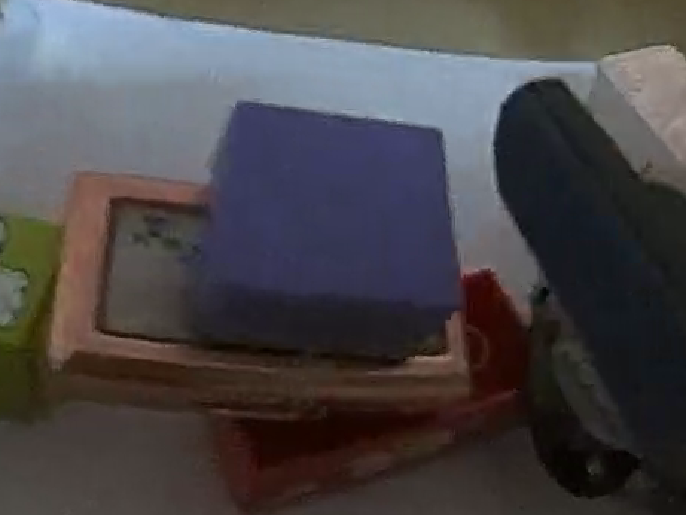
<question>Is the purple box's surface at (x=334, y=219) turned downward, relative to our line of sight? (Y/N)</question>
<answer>N</answer>
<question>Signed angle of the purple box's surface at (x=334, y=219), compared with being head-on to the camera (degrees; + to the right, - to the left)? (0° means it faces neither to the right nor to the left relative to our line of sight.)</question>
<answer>16</answer>
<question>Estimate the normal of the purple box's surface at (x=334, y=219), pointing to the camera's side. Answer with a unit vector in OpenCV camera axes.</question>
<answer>[0.23, -0.55, -0.80]</answer>
